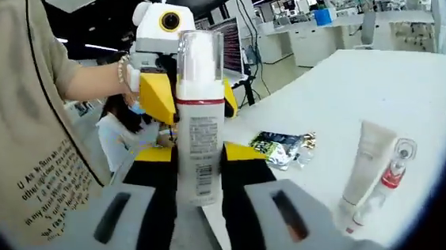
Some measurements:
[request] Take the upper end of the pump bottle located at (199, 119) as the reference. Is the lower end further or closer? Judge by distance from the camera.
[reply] Further.
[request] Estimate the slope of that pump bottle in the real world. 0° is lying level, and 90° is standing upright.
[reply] 62 degrees.
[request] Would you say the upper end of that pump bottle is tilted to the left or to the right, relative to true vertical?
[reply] Right.
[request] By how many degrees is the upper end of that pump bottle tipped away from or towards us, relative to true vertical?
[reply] 17 degrees away.
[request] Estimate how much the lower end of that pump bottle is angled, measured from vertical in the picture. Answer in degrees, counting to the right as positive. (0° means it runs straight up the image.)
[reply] -1
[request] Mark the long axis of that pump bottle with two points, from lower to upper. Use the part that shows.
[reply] (198, 206) and (201, 30)
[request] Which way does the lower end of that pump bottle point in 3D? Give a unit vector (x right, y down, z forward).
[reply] (-0.02, 0.99, 0.17)
